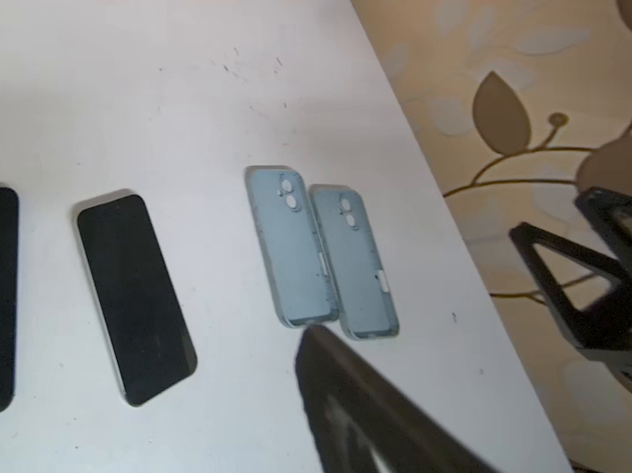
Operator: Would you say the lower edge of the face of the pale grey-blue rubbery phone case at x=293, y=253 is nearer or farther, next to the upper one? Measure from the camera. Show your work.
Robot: Normal (right, down, forward): x=0.72, y=-0.24, z=-0.66
Result: Nearer
